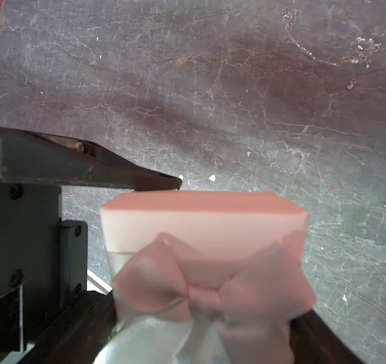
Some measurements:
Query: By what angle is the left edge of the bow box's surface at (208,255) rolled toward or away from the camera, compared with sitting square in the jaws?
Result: 4° away from the camera
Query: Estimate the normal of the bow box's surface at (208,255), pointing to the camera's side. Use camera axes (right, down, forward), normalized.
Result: x=-0.10, y=-0.01, z=-1.00
